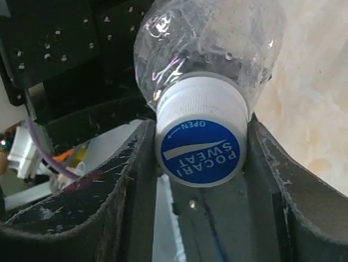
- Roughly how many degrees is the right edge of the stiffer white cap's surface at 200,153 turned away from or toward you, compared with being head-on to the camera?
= toward by 4°
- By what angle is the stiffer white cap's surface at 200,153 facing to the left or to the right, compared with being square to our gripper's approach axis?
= left by 2°
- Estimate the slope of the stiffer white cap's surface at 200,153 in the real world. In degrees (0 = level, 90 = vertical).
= 70°
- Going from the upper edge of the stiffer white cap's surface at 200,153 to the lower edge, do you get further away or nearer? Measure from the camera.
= further away
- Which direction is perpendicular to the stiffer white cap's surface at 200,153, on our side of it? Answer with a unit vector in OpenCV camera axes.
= x=-0.11, y=0.47, z=-0.88
